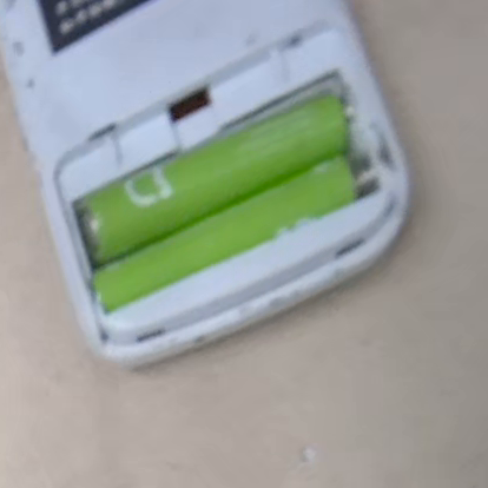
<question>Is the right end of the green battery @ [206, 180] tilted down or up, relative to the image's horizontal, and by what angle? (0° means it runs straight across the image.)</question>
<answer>25° up</answer>
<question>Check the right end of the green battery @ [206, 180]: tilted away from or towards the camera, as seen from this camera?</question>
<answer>away</answer>
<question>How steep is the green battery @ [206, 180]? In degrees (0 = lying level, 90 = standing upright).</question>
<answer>1°</answer>
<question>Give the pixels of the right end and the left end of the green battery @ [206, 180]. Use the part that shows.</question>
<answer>[346, 114] and [83, 237]</answer>
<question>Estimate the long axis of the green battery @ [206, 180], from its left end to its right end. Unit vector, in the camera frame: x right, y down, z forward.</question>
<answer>x=0.94, y=-0.30, z=0.19</answer>
